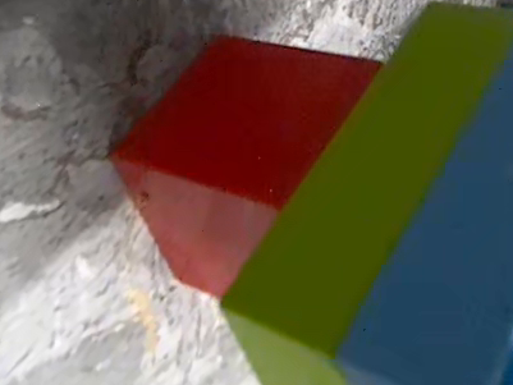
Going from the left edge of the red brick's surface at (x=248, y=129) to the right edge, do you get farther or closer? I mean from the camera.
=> Closer
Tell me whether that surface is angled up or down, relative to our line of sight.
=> Up
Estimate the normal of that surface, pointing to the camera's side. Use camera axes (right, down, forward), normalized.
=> [-0.32, -0.65, -0.69]
